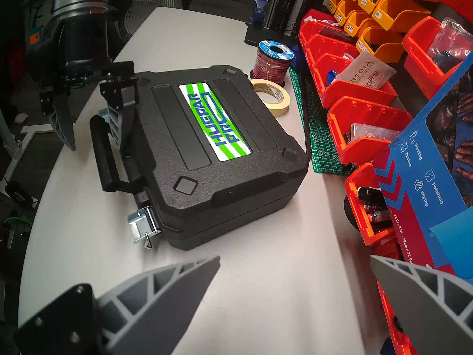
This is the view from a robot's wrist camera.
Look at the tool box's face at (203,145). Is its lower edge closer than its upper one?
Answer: yes
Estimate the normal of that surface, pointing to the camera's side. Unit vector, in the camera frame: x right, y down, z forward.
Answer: x=0.14, y=-0.59, z=-0.80
